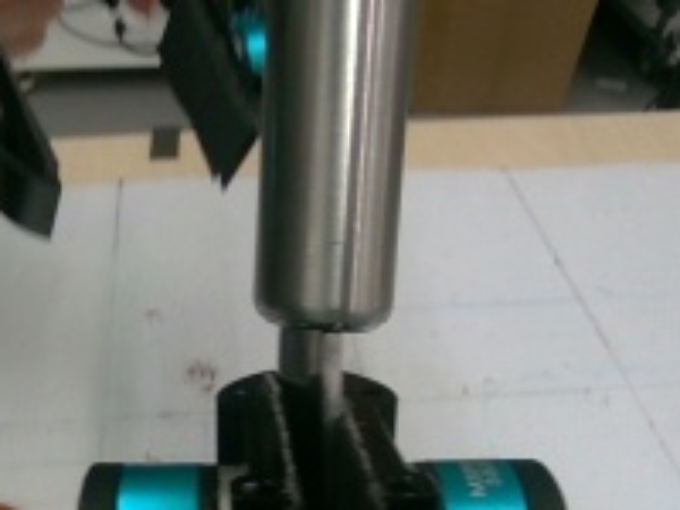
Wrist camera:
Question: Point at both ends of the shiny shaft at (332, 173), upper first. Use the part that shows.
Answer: (342, 0) and (323, 327)

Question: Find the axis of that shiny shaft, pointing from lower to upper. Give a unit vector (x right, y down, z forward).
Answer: x=0.05, y=-0.99, z=-0.09

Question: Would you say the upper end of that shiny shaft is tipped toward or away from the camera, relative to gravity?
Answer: away

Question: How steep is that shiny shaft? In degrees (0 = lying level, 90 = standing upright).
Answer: 59 deg

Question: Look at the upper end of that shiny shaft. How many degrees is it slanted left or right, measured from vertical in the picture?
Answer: right by 3 deg

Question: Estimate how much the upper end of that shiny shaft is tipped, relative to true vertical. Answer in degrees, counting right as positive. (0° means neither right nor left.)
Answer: -3

